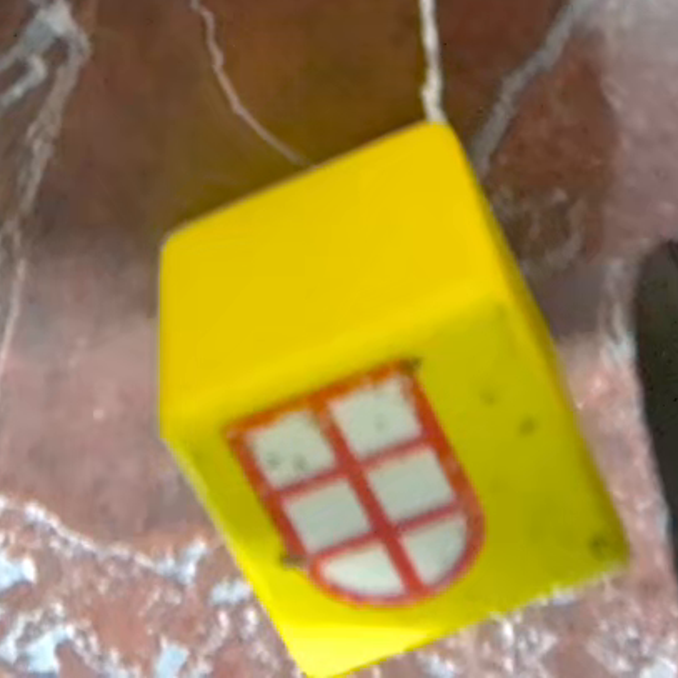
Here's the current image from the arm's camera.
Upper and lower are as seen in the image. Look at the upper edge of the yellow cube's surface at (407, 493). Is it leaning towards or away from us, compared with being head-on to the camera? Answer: towards
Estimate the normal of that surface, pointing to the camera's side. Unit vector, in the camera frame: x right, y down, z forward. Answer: (0.11, 0.70, -0.70)
